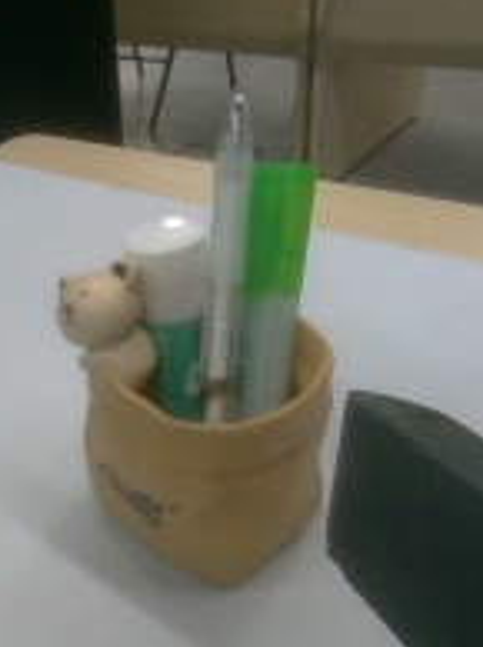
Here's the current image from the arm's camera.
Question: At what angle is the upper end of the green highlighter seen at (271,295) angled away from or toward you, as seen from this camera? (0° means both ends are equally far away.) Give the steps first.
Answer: Ends: upper (286,164); lower (256,419)
Axis, lower to upper (right, down, forward): (0.10, -0.99, -0.11)
Result: toward by 4 deg

